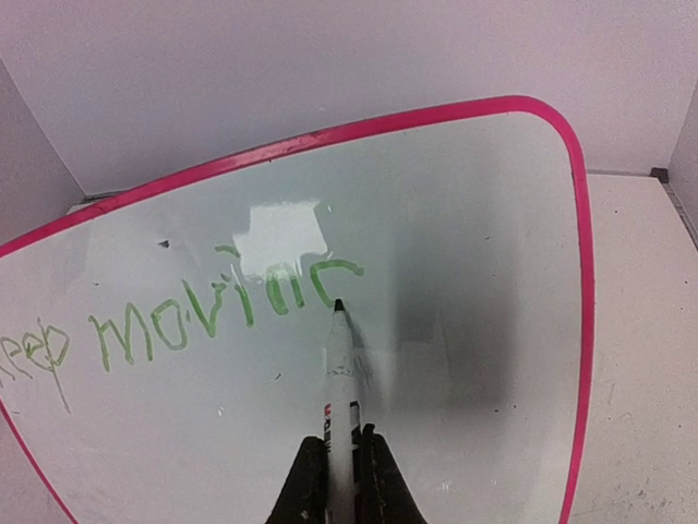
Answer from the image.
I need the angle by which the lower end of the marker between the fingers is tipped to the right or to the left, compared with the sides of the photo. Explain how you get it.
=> Ends: lower (x=342, y=523); upper (x=340, y=299)
Result: 1° right.
